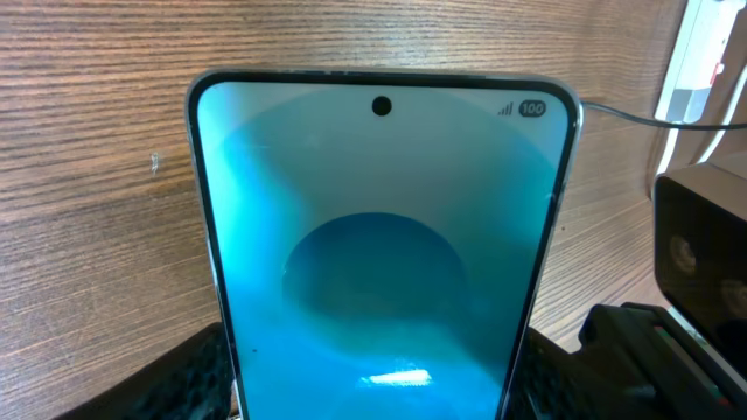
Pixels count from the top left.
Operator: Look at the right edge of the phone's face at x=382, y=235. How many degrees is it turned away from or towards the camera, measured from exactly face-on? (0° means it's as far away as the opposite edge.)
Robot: Away by 1°
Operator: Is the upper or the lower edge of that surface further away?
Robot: Lower
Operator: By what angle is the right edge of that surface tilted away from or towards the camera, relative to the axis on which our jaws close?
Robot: 0°
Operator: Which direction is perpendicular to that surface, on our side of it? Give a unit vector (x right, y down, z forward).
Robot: [-0.01, 0.35, -0.94]
